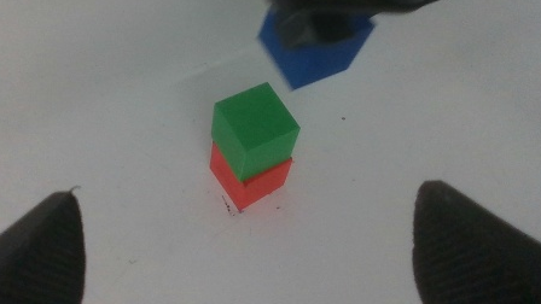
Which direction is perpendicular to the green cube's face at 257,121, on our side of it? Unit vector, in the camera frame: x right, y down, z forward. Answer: x=0.14, y=-0.48, z=-0.87
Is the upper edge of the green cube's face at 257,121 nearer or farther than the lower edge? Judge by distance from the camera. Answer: Farther
